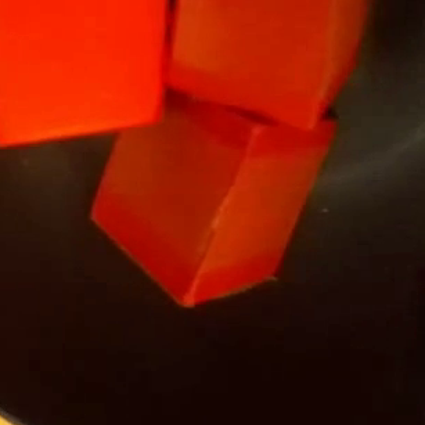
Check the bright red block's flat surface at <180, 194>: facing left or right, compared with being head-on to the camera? left
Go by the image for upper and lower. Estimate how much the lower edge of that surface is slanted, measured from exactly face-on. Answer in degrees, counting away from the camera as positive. 3
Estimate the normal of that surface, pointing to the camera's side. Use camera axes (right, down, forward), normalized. (-0.70, 0.05, -0.72)
